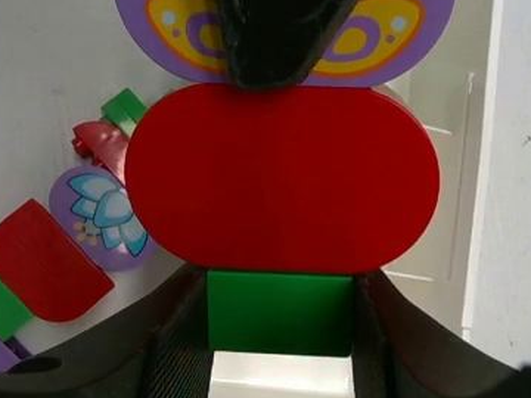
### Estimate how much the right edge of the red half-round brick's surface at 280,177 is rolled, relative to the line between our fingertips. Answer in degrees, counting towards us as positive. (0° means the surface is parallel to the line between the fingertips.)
1

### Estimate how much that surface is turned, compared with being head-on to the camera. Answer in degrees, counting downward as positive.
12

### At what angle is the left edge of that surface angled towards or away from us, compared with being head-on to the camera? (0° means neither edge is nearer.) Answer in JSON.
{"direction": "away", "degrees": 3}

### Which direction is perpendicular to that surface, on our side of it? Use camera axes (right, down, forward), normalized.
(-0.08, 0.24, -0.97)

